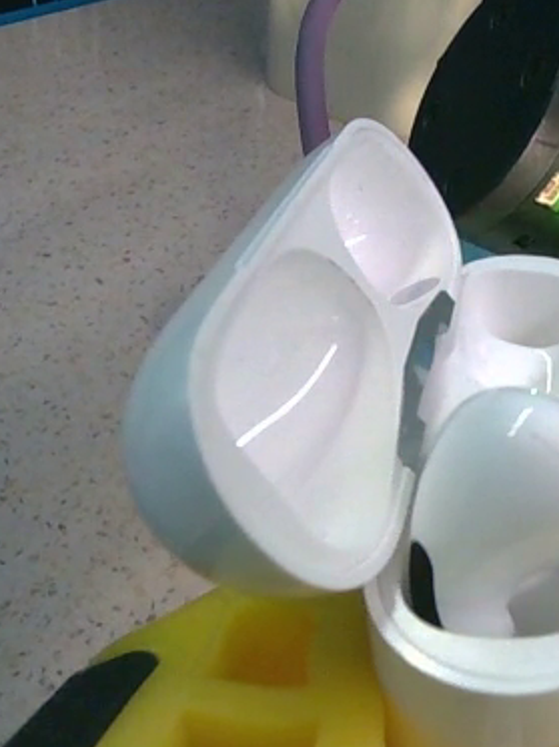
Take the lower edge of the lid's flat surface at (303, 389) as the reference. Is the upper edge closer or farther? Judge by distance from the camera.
farther

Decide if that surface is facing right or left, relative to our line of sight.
right

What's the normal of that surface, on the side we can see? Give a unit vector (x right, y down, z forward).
x=0.64, y=-0.35, z=-0.68

